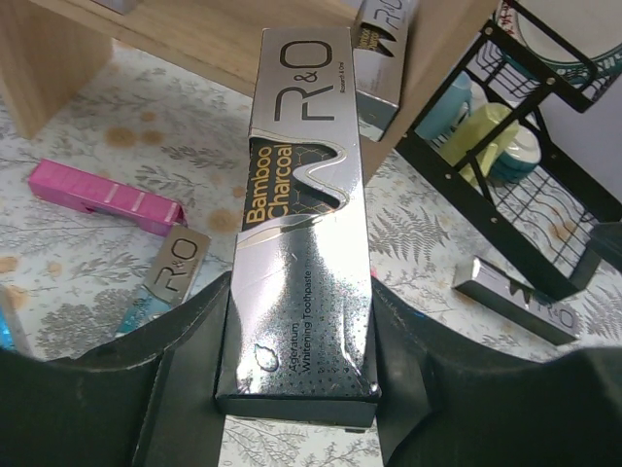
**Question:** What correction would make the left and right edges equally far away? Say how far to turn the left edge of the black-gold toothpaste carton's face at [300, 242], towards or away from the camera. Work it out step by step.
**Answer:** Normal (right, down, forward): x=-0.06, y=-0.53, z=-0.85
Result: Turn it towards the camera by 5 degrees.

